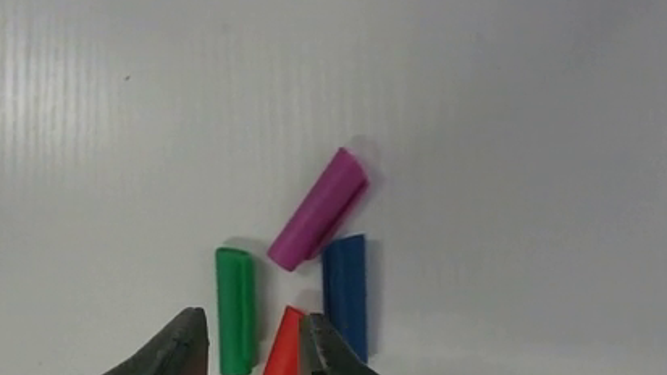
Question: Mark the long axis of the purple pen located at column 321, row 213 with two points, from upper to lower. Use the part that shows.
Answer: column 360, row 161 and column 282, row 266

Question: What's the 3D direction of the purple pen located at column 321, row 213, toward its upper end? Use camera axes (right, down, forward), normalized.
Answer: (0.60, -0.80, 0.01)

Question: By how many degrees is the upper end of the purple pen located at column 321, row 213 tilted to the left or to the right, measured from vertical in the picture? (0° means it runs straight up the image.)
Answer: right by 37 degrees

